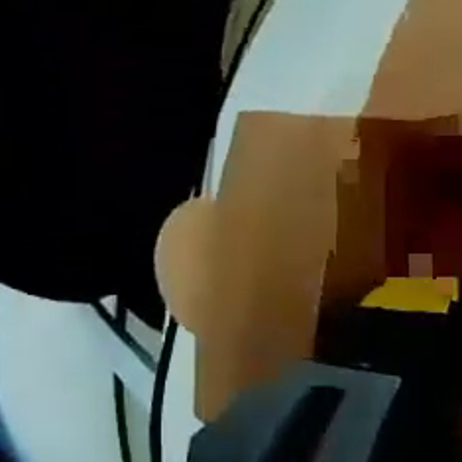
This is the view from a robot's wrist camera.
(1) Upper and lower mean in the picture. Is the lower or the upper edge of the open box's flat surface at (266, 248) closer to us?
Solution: Lower
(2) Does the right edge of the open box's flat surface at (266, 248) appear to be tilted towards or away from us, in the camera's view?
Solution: Towards
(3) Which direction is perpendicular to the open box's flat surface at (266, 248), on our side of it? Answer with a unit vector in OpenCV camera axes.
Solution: x=-0.73, y=-0.16, z=-0.67
